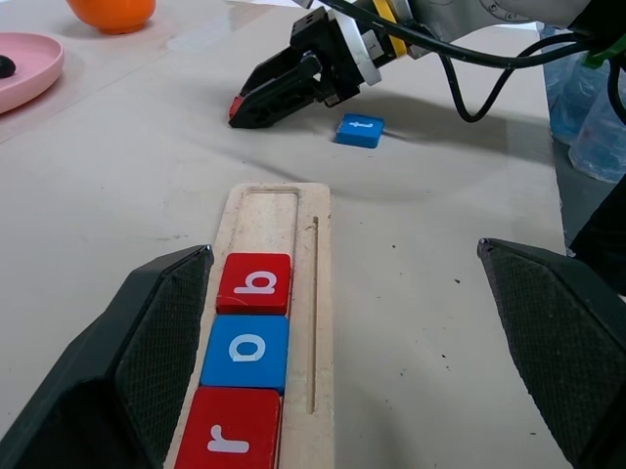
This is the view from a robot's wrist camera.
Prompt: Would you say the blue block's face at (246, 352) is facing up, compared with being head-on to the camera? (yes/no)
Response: Yes.

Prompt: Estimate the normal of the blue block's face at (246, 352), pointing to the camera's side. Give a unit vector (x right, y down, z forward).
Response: [0.01, -0.73, -0.69]

